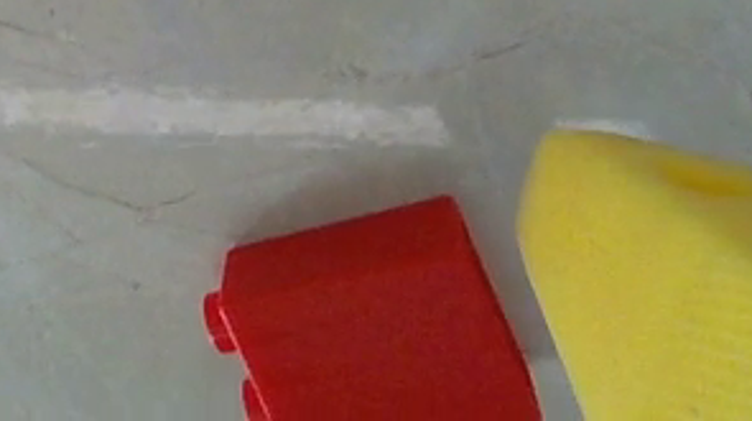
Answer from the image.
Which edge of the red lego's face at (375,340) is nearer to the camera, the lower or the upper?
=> the upper edge
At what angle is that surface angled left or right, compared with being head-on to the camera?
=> right by 1 degree
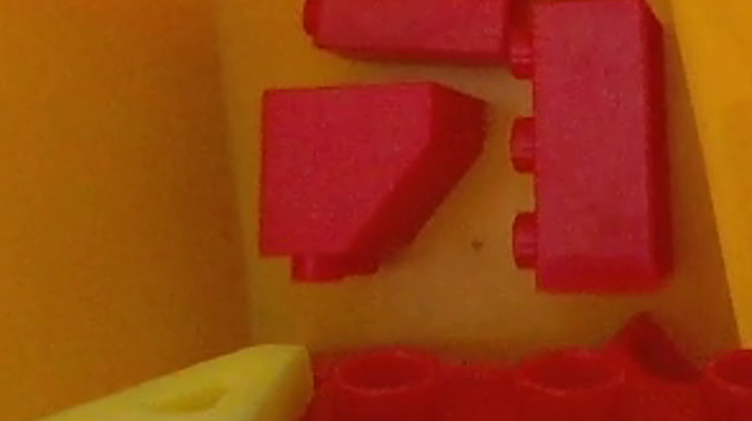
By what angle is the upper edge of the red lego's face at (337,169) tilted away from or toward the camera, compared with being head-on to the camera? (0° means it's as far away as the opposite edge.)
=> 0 degrees
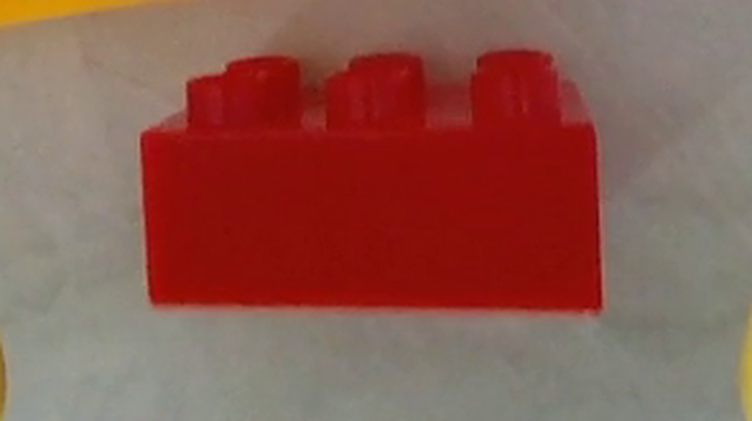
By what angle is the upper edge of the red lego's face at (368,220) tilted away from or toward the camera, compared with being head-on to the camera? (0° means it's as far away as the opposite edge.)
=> toward the camera by 18 degrees
